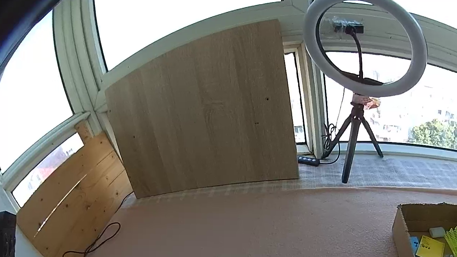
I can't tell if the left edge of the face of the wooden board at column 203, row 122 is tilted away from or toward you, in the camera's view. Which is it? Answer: Away from me
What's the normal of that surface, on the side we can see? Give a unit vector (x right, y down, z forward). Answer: x=-0.34, y=0.16, z=-0.93
